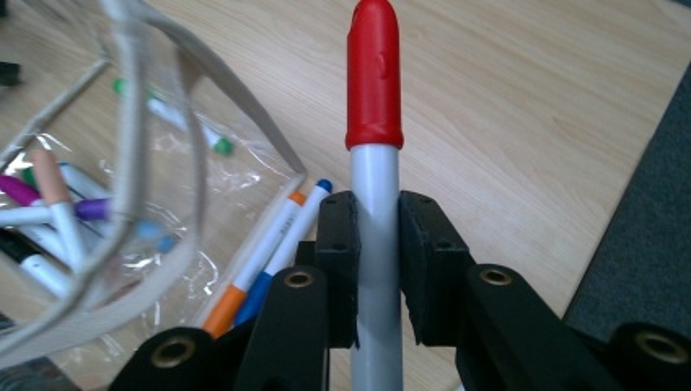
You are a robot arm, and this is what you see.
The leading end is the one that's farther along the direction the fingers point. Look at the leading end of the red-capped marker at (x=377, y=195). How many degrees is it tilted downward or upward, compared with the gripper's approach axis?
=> 63 degrees upward
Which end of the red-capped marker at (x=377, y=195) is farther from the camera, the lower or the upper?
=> the upper end
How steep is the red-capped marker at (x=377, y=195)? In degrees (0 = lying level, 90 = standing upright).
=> 9 degrees
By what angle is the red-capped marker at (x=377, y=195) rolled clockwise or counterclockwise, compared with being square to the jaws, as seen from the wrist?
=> 2 degrees counterclockwise
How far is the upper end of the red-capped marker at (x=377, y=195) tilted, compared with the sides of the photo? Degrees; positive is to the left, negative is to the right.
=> 2
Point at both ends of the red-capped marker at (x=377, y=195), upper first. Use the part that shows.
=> (x=369, y=0) and (x=384, y=390)
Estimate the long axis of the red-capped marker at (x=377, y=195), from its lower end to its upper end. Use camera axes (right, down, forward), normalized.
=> x=-0.02, y=-0.99, z=0.16
